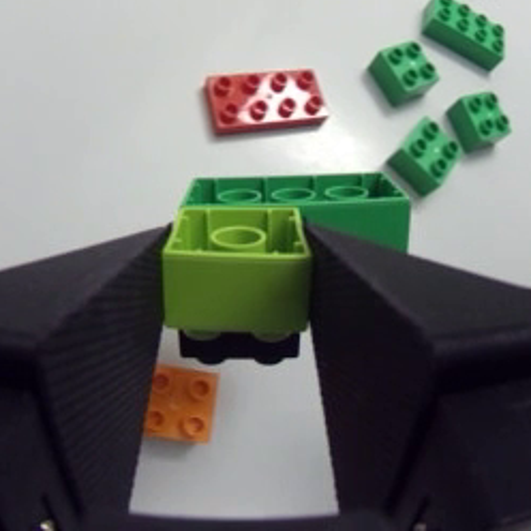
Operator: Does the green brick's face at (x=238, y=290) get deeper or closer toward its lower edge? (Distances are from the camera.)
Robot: Deeper
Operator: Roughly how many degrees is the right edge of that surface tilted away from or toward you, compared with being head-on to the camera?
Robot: Toward by 3 degrees
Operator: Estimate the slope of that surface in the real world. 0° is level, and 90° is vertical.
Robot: 40 degrees
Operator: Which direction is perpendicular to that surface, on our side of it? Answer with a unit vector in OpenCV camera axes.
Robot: (0.00, 0.43, -0.90)
